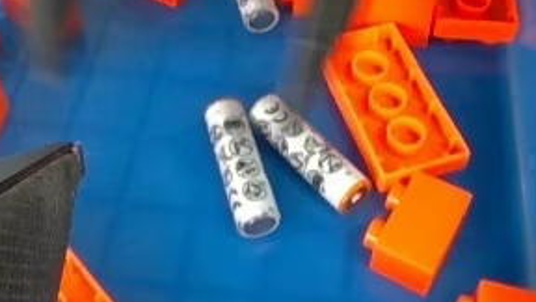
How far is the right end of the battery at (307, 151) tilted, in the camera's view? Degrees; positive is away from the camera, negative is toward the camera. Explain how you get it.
Ends: right (359, 201); left (256, 102)
Axis, left to right (right, down, forward): (0.63, 0.63, -0.46)
Result: -25
